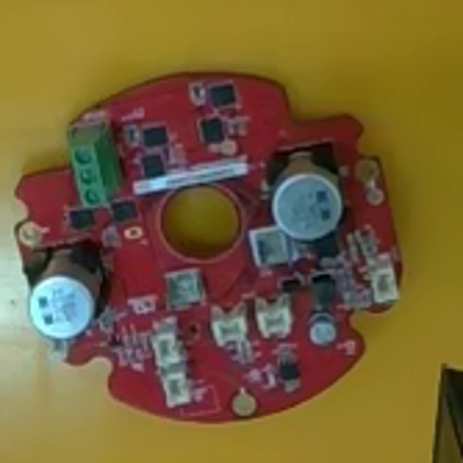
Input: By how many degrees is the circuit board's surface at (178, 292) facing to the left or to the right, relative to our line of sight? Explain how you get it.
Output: Normal (right, down, forward): [-0.04, 0.44, -0.90]
Result: 5 deg left
